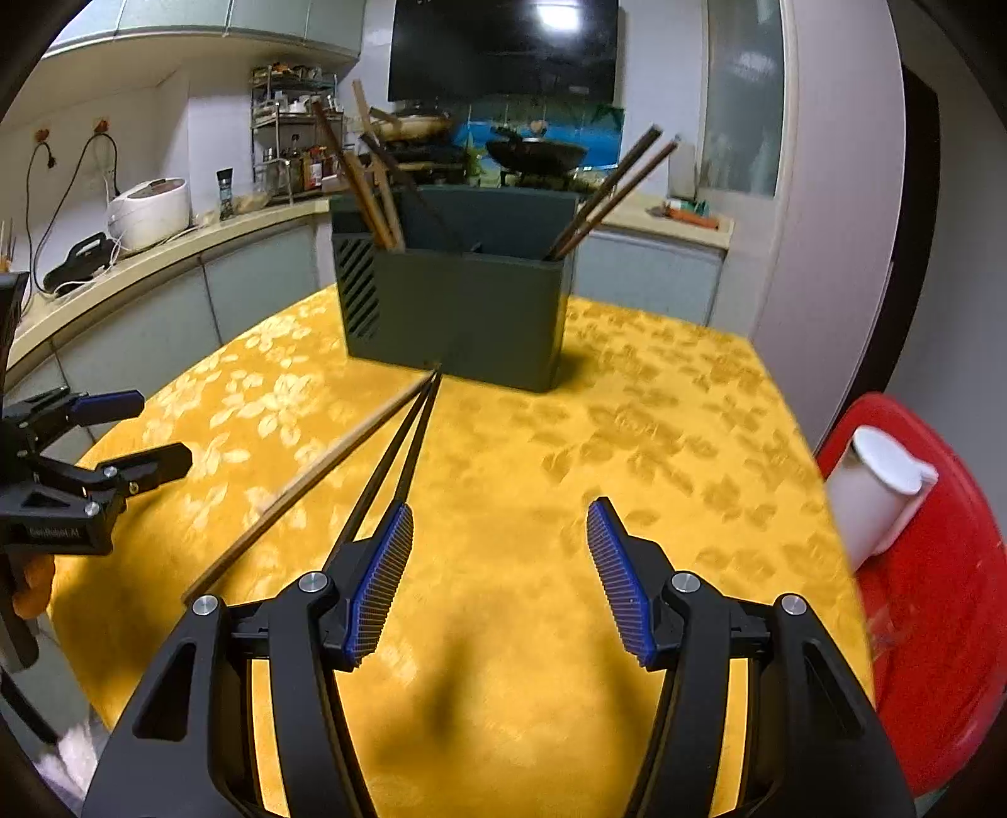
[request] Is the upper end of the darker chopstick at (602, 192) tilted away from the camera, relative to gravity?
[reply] nope
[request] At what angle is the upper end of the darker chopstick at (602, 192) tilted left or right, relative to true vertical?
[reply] right by 31 deg
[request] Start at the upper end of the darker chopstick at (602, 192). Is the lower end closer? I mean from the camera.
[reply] nope
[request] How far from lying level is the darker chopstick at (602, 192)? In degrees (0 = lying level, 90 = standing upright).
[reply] 56 deg
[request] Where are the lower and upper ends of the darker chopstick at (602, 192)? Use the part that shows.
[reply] (546, 260) and (658, 127)
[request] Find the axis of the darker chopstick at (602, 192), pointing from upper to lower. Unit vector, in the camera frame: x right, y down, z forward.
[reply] (-0.48, 0.47, 0.74)
